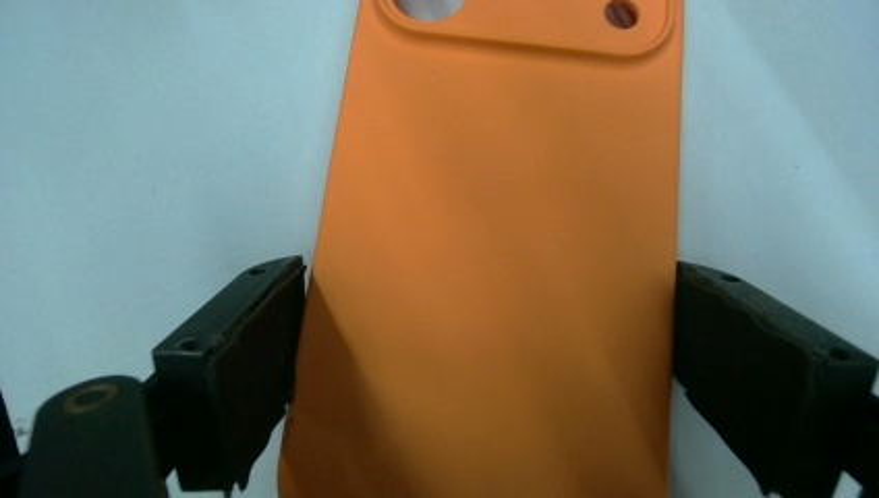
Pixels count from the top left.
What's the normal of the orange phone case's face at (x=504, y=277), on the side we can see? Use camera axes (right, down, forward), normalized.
(-0.01, -0.16, -0.99)
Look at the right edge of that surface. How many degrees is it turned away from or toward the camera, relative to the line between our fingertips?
1° toward the camera.
